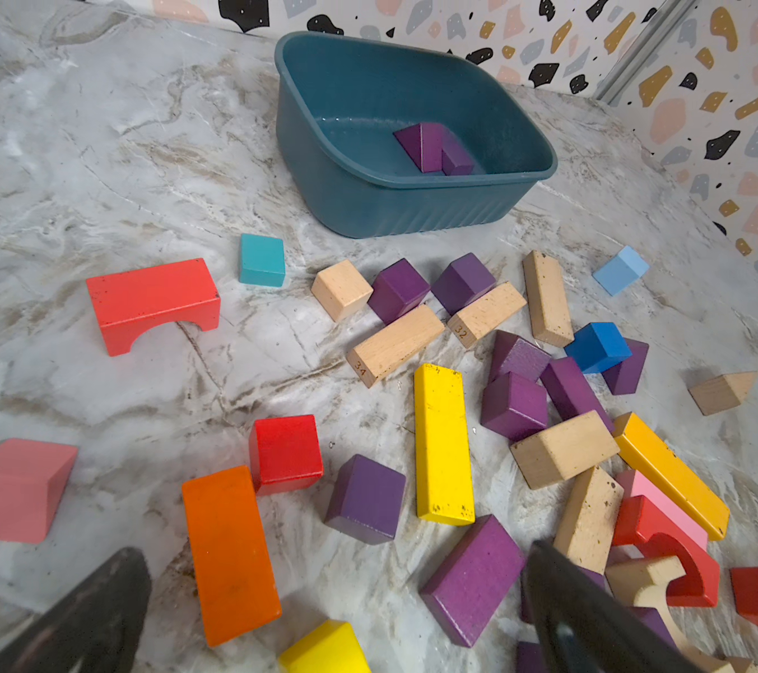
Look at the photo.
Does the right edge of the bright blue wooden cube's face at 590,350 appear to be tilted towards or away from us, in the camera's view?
towards us

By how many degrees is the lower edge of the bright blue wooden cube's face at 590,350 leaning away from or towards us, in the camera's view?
away from us by 2°

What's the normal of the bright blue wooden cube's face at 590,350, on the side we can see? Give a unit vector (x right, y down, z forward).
x=-0.86, y=0.02, z=-0.51

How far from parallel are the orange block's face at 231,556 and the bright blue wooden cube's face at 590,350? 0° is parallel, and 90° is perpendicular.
86°

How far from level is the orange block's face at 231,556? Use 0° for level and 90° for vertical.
3°

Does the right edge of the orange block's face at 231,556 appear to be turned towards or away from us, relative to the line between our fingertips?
away from us

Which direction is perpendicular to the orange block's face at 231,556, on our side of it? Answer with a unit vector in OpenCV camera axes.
x=0.36, y=-0.53, z=-0.77

